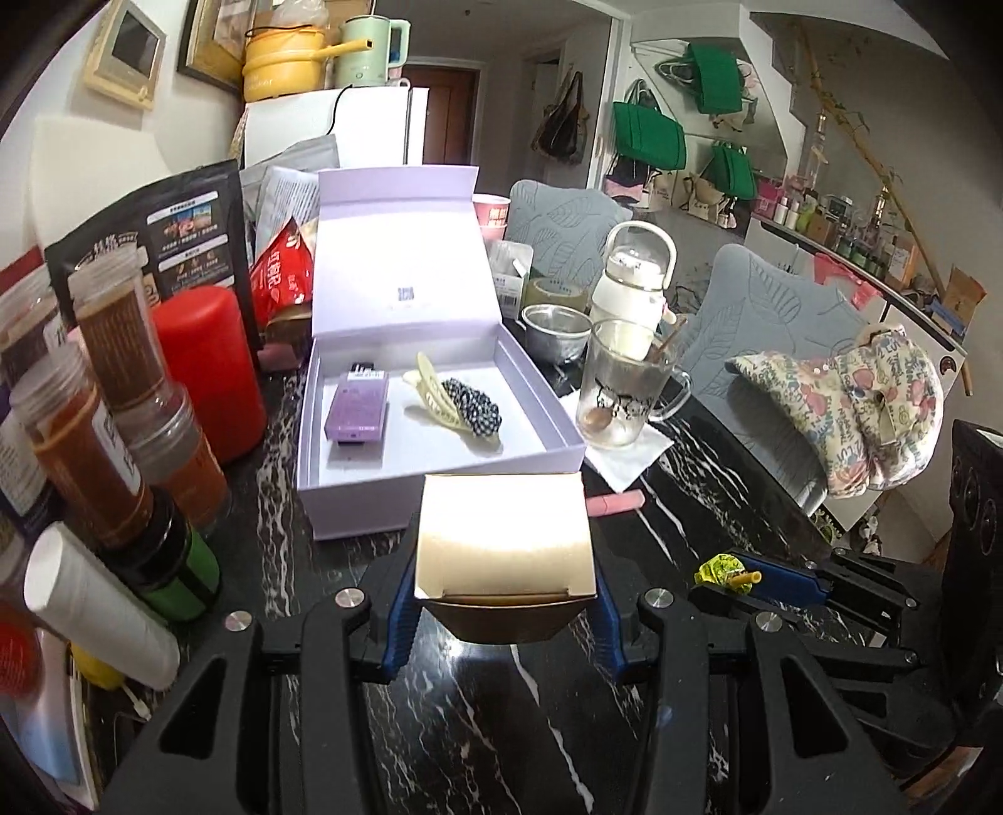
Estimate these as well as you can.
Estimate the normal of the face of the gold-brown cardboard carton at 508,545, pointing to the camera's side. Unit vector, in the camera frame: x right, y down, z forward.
(-0.01, -0.60, -0.80)

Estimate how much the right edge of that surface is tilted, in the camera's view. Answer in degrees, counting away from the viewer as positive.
1

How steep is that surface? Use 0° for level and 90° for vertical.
17°

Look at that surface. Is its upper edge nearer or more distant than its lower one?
more distant

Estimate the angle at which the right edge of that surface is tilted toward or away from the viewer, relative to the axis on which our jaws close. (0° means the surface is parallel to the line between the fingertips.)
toward by 1°

